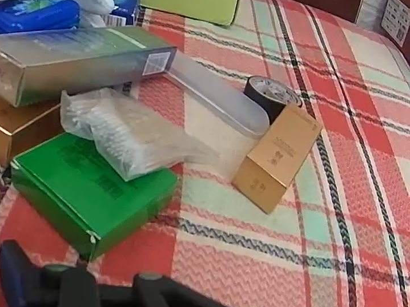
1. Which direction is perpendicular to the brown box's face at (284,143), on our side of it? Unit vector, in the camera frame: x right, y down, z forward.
x=0.34, y=-0.69, z=-0.64
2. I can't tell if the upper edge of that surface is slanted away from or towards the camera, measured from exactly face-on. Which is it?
Away from the camera.
